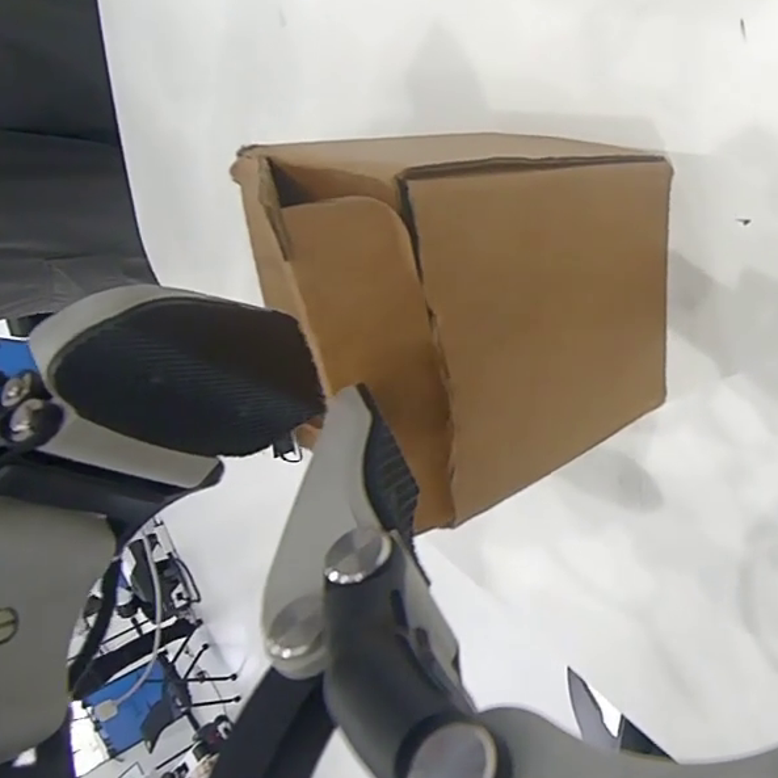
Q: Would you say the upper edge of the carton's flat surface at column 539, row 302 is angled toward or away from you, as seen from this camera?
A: toward
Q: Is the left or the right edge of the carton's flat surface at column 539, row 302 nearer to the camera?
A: left
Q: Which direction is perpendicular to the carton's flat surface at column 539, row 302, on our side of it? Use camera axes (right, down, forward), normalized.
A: (0.51, 0.23, -0.83)
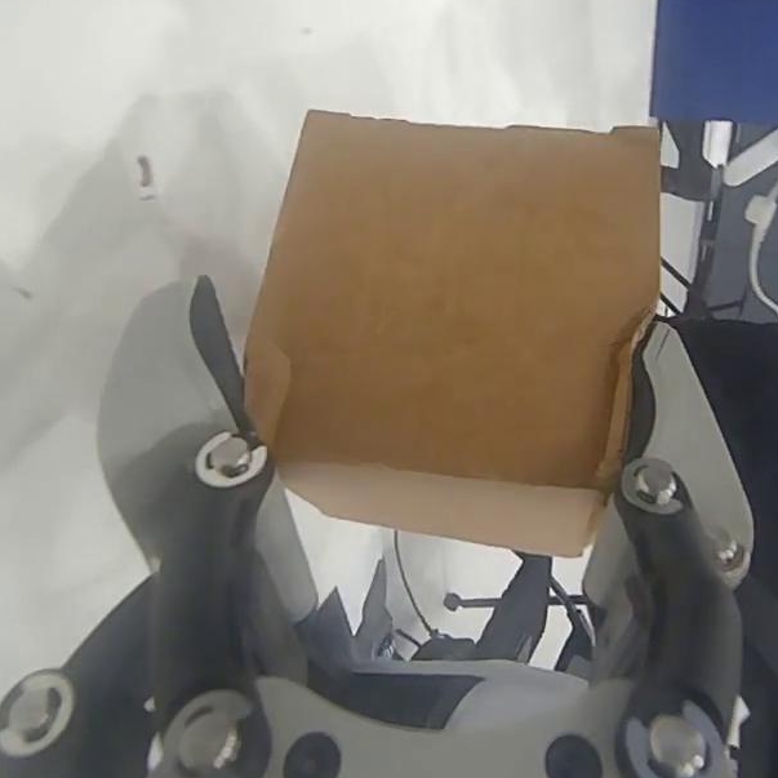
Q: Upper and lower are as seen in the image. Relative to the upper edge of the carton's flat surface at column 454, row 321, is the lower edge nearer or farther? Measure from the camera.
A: nearer
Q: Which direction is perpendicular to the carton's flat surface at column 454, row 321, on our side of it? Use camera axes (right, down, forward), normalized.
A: (-0.08, -0.31, -0.95)
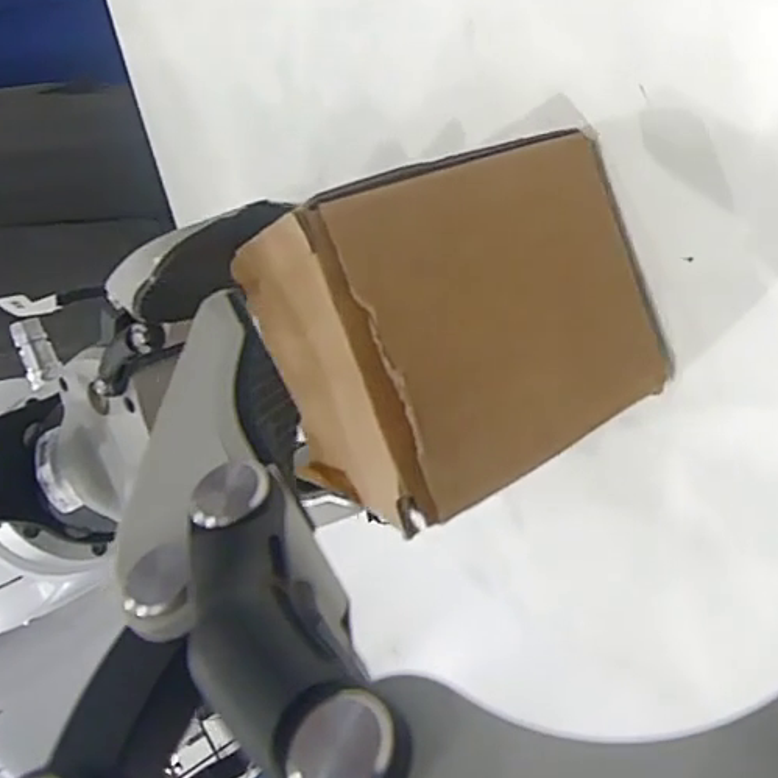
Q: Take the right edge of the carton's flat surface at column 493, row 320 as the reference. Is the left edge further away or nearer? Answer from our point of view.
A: nearer
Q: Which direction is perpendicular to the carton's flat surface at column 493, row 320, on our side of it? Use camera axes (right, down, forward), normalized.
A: (0.33, 0.15, -0.93)
